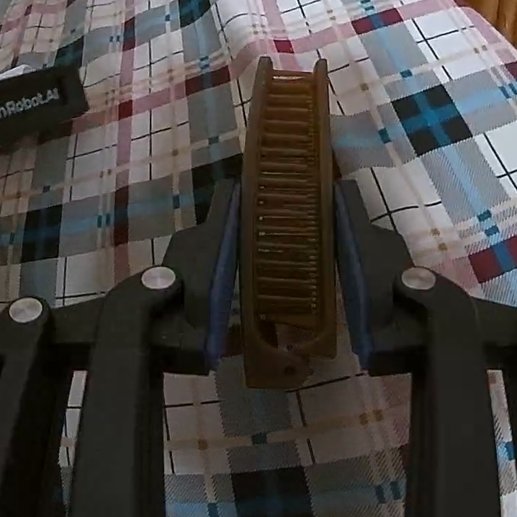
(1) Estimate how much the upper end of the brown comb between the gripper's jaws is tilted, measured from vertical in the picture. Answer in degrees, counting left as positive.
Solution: -1
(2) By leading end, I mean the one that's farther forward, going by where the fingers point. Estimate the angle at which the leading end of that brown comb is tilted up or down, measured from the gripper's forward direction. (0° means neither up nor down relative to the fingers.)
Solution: 41 degrees up
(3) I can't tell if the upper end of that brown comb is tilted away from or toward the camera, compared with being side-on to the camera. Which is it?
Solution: away from the camera
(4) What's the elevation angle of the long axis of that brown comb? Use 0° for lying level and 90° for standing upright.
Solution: 6 degrees
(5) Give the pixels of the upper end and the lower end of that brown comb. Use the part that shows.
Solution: (290, 58) and (285, 389)
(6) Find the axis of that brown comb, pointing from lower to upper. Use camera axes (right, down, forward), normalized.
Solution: x=0.04, y=-0.98, z=0.19
